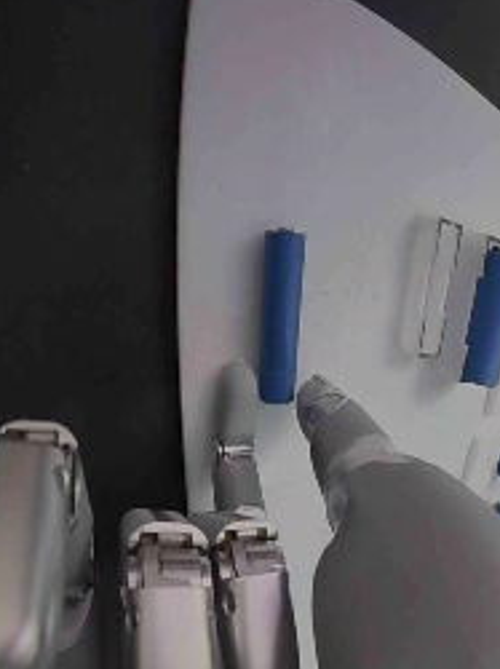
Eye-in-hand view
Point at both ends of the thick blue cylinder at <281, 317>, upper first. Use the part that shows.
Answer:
<287, 229> and <276, 403>
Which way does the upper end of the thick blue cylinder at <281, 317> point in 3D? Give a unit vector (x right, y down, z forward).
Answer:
x=0.04, y=-0.97, z=-0.22
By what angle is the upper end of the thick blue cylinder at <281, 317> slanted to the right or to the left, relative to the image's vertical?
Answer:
To the right by 3°.
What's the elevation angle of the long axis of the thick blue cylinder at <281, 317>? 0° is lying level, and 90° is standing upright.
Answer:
1°.
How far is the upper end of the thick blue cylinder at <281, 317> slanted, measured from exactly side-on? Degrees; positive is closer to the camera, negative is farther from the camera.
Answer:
11
